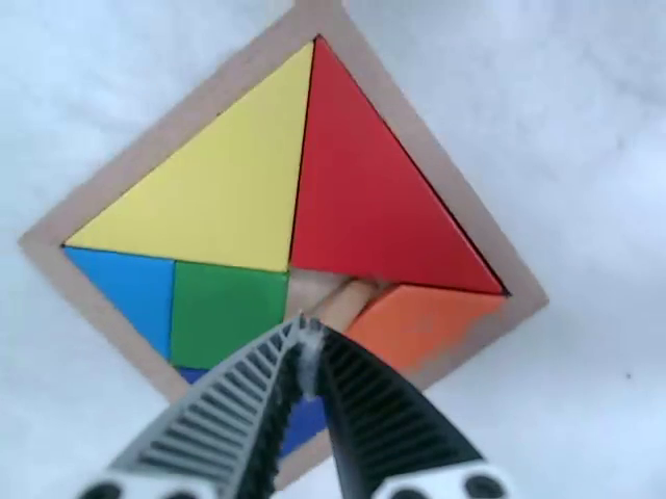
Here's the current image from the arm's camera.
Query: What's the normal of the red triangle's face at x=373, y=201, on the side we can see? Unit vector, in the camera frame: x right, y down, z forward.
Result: [0.03, 0.19, -0.98]
